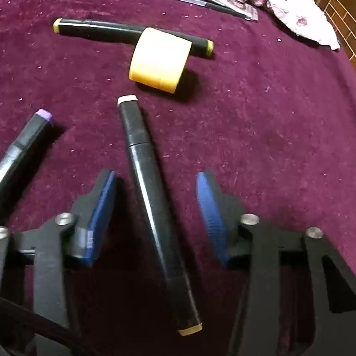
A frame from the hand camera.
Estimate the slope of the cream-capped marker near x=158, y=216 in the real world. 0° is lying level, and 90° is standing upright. 1 deg
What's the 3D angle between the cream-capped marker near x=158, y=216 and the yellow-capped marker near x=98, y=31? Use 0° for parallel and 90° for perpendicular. 69 deg
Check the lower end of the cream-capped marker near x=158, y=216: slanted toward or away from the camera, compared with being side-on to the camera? toward
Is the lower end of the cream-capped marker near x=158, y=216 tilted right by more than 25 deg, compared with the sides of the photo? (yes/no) no
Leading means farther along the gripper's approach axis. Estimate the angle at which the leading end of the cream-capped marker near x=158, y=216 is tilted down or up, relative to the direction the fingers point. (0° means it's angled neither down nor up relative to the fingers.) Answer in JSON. {"direction": "up", "degrees": 44}
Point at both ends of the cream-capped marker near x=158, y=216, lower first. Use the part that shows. x=192, y=333 and x=128, y=95
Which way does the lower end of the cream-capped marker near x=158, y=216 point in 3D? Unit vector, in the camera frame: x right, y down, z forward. [0.28, 0.93, -0.25]
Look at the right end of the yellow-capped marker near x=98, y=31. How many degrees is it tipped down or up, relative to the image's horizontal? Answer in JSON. {"direction": "down", "degrees": 7}
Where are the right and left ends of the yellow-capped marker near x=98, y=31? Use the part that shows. x=144, y=38 and x=52, y=26
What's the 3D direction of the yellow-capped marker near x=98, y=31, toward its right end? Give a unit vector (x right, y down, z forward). [0.97, 0.15, 0.20]
